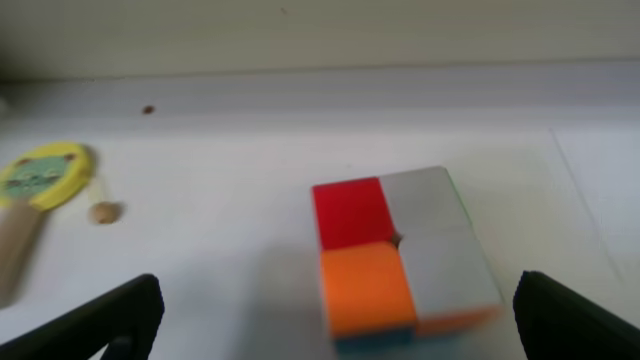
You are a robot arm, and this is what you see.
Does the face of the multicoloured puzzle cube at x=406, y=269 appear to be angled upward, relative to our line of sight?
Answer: Yes
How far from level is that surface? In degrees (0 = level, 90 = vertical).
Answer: 1 deg
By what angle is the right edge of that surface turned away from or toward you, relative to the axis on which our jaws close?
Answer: Toward by 3 deg
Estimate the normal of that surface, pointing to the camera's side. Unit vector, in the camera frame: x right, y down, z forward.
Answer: [-0.04, -0.59, -0.81]
